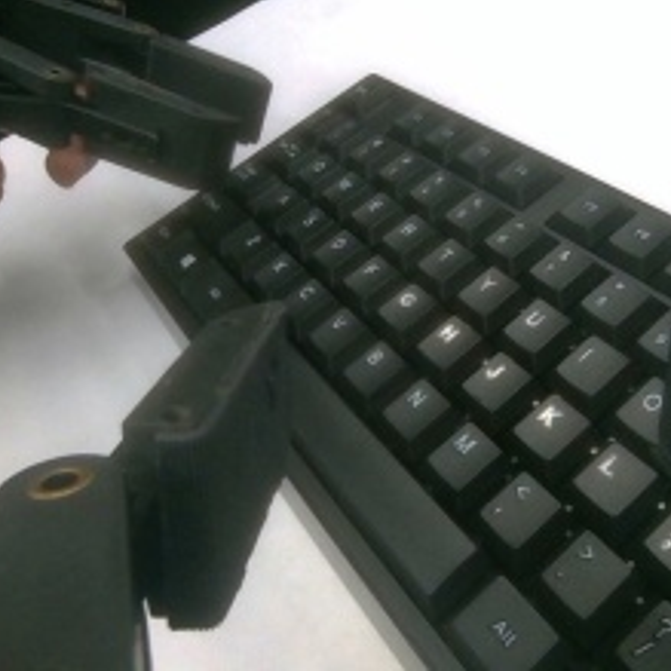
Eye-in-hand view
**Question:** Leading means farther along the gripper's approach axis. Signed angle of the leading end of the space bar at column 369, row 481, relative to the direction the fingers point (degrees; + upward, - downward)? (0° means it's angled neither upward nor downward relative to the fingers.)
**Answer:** 19

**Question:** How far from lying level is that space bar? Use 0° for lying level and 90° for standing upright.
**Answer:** 1 degree

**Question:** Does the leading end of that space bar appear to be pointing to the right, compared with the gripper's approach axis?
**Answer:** No

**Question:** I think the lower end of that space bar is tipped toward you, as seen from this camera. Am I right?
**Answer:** Yes

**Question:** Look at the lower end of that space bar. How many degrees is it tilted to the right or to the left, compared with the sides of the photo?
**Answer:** Right by 37 degrees

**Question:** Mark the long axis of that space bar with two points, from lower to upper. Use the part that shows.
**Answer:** column 460, row 601 and column 284, row 368

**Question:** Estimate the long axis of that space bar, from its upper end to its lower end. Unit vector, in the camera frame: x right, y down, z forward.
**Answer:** (0.48, 0.54, -0.70)

